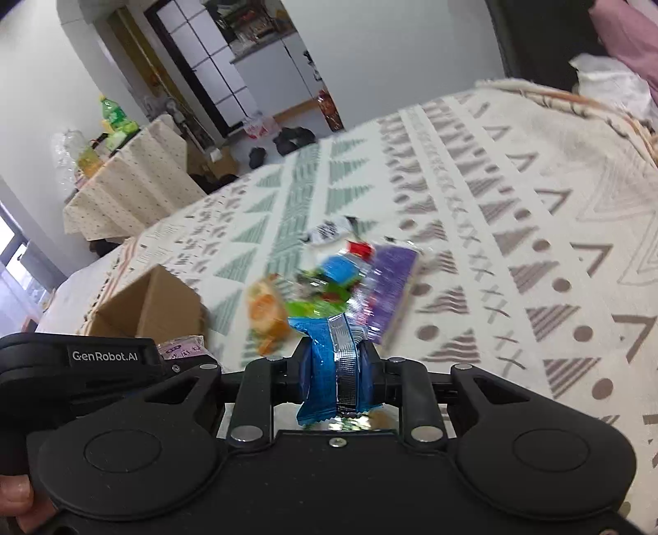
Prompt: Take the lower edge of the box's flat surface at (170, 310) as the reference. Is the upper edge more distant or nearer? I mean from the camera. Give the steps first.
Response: Normal (right, down, forward): [0.85, -0.49, -0.18]
Result: More distant.

